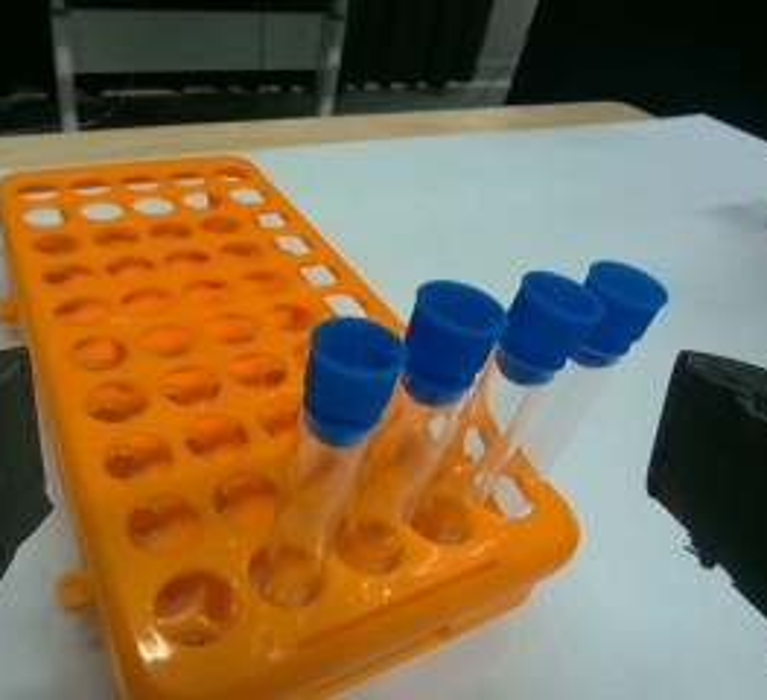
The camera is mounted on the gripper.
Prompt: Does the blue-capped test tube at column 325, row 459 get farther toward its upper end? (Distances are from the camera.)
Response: no

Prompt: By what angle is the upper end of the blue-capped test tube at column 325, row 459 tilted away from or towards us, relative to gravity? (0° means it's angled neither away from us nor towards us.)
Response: towards us by 3 degrees

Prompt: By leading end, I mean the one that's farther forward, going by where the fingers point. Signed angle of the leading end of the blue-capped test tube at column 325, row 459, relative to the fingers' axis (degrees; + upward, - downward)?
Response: -64

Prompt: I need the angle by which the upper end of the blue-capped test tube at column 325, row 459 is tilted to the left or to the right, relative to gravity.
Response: to the right by 1 degree

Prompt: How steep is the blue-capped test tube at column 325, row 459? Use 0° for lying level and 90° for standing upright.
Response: 86 degrees

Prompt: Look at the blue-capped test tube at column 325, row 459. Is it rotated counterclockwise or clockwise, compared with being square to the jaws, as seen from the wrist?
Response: clockwise

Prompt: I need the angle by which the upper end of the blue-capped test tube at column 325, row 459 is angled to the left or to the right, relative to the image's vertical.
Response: to the right by 16 degrees

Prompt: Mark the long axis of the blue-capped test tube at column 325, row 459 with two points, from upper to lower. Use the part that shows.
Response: column 365, row 320 and column 281, row 606

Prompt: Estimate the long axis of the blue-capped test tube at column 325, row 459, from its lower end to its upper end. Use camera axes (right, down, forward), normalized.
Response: x=0.23, y=-0.72, z=-0.66

